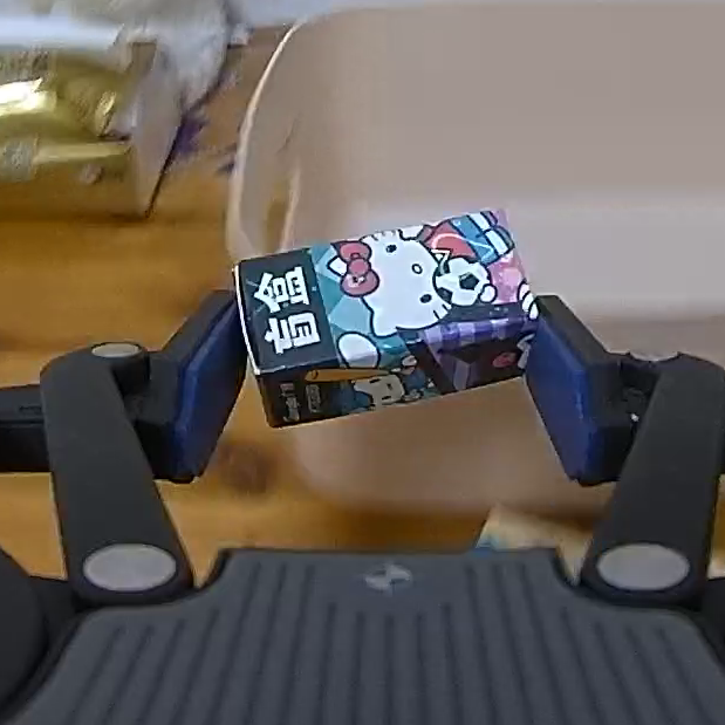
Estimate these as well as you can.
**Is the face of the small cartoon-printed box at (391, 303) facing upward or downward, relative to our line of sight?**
Upward.

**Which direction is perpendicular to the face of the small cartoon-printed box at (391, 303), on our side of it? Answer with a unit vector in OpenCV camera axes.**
x=-0.03, y=-0.46, z=-0.89

